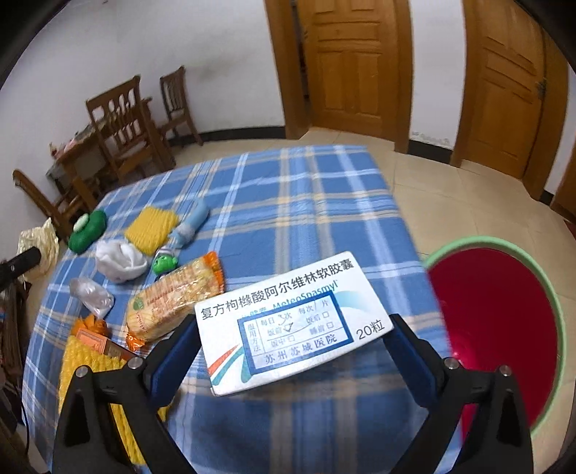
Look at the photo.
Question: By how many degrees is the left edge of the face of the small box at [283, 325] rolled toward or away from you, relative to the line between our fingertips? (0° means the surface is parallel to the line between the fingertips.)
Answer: Away by 3°

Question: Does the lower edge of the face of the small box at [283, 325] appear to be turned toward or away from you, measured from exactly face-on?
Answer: Toward

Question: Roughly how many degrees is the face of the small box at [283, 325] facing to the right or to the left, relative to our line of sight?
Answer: Left by 5°

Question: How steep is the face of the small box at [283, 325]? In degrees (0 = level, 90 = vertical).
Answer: 7°

